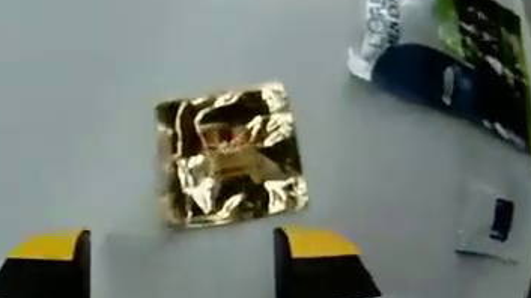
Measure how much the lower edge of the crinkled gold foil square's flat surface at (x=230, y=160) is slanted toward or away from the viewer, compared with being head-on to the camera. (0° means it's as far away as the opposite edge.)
15° toward the viewer

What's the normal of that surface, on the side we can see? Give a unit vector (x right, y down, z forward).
[0.11, -0.29, -0.95]

